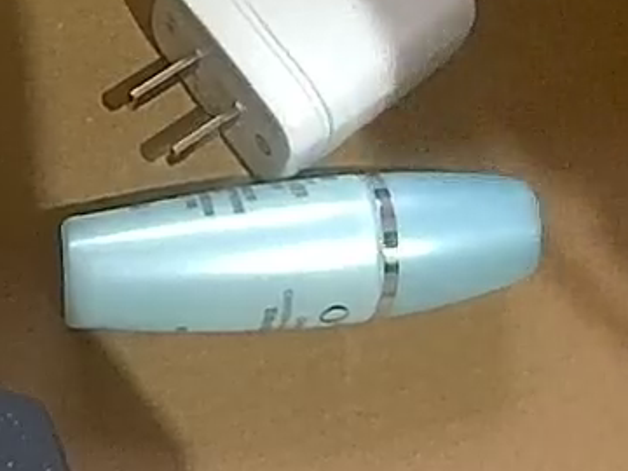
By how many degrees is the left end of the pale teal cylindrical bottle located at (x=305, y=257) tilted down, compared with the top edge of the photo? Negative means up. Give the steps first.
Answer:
Ends: left (x=61, y=283); right (x=545, y=220)
Result: 7
